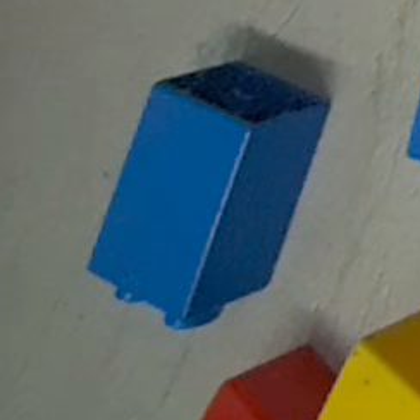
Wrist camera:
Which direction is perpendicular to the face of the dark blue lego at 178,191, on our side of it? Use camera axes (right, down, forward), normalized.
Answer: x=-0.82, y=0.18, z=-0.54
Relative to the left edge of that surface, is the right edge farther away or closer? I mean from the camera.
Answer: Closer
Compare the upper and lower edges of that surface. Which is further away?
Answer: Lower
